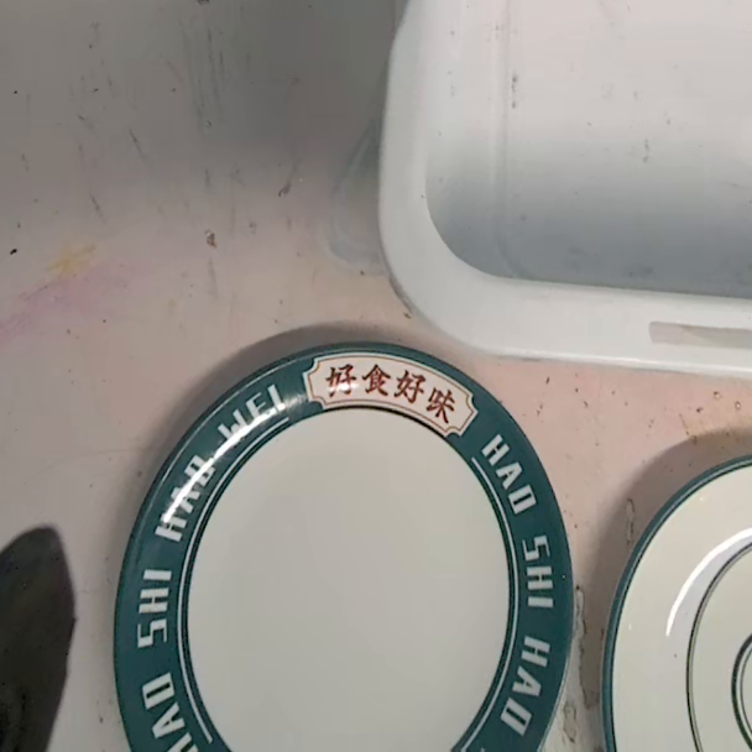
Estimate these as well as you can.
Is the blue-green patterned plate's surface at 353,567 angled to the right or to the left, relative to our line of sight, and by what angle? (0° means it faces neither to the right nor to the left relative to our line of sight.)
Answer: 2 degrees left
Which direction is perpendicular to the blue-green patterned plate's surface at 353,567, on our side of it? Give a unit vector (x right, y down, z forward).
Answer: x=-0.01, y=-0.16, z=-0.99
